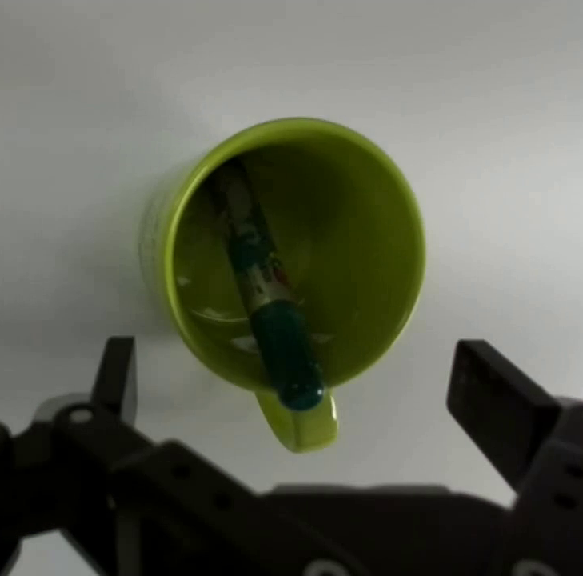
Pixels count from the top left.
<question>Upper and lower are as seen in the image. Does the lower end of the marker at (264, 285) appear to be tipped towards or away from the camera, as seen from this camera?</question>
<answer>Towards the camera.</answer>
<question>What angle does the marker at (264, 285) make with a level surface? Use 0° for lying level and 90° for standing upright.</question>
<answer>49 degrees.</answer>
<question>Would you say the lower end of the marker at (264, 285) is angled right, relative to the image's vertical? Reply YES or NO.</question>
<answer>YES</answer>
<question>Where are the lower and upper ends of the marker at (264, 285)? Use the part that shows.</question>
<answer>(307, 410) and (222, 163)</answer>
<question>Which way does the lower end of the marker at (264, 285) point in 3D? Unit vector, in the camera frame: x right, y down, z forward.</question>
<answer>(0.28, 0.76, -0.59)</answer>
